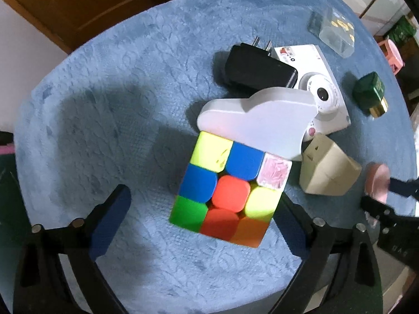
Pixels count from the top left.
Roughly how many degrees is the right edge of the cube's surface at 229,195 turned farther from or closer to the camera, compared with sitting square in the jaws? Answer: 5° closer to the camera.
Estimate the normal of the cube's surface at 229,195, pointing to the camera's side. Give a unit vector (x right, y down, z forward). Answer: x=0.00, y=-0.01, z=-1.00
